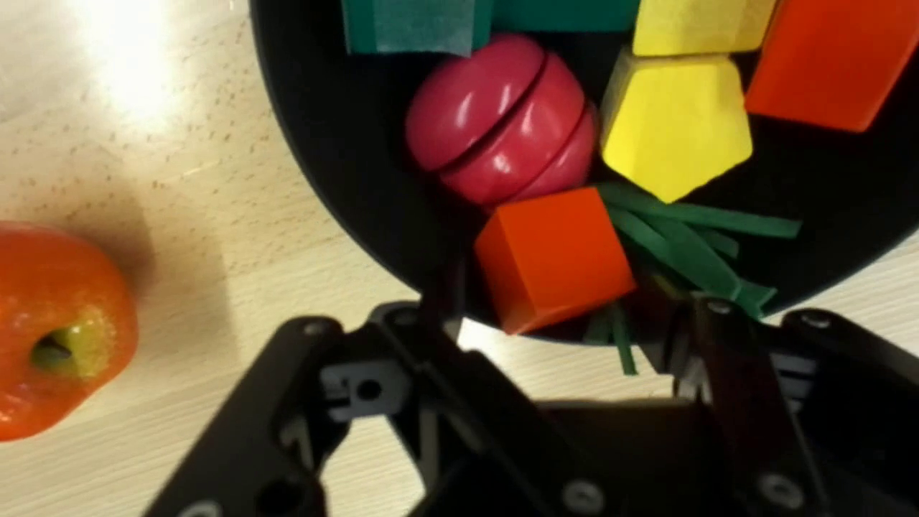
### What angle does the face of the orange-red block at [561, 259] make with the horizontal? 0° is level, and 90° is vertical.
42°

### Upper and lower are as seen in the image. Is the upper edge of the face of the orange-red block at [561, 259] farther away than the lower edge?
Yes

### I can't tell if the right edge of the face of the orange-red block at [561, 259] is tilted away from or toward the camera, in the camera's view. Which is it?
Away from the camera

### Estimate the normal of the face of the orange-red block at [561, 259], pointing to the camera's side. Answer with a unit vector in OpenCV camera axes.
(0.17, -0.30, -0.94)

